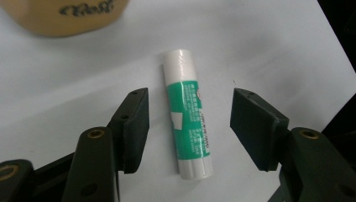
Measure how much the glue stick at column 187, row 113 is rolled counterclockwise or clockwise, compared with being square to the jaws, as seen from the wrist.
11 degrees CCW.
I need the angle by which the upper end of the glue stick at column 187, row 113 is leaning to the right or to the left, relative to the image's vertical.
10 degrees left.
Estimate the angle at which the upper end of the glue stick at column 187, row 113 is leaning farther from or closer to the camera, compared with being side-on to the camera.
5 degrees farther.
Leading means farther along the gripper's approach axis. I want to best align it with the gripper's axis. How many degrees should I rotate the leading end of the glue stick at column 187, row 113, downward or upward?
Turn it 64 degrees down.
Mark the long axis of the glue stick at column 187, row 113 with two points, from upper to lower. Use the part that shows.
column 175, row 50 and column 198, row 179
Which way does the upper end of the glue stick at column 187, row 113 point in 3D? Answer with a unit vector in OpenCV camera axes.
x=-0.17, y=-0.98, z=0.14
